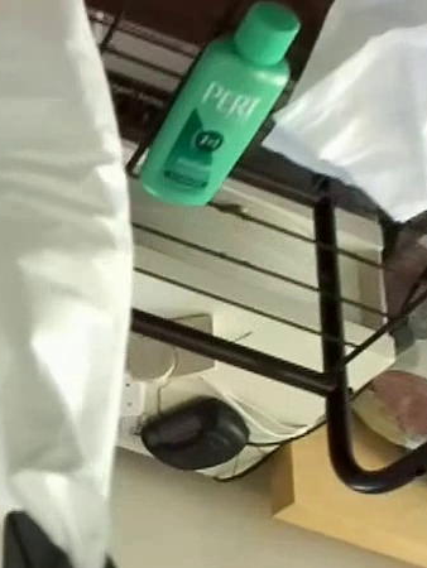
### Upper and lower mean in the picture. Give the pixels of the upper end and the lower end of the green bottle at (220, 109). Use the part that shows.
(286, 6) and (161, 202)

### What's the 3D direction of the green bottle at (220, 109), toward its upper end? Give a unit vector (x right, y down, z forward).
[0.49, -0.68, -0.55]

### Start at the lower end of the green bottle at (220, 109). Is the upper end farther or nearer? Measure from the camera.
nearer

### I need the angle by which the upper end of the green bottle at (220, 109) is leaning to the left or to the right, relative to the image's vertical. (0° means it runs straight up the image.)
to the right by 33°

